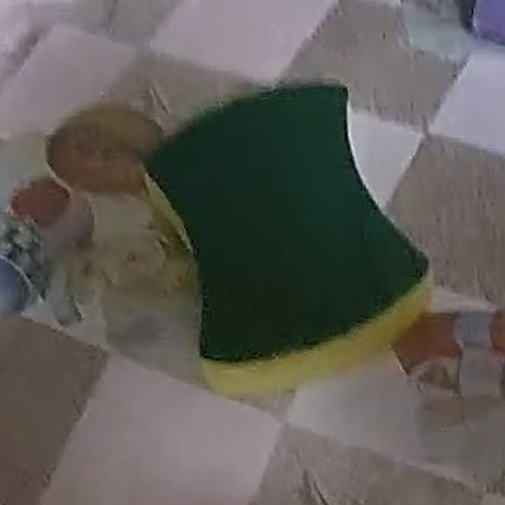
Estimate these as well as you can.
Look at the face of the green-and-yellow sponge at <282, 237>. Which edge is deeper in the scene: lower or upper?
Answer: Upper
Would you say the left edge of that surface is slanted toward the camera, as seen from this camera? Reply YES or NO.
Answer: NO
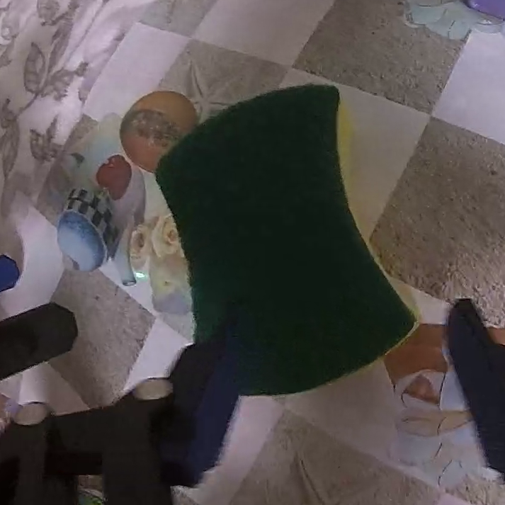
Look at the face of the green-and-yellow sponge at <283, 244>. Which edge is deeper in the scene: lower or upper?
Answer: Upper
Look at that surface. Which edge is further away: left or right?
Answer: Left
